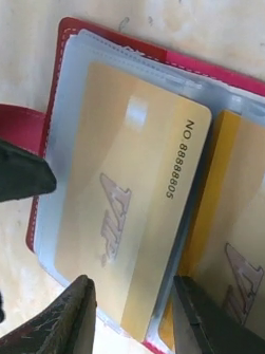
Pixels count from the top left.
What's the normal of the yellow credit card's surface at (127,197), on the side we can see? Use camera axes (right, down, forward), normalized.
x=-0.73, y=0.05, z=-0.68
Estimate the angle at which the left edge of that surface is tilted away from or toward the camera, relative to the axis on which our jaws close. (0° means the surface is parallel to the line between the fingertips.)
46 deg away
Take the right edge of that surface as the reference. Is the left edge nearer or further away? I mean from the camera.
further away
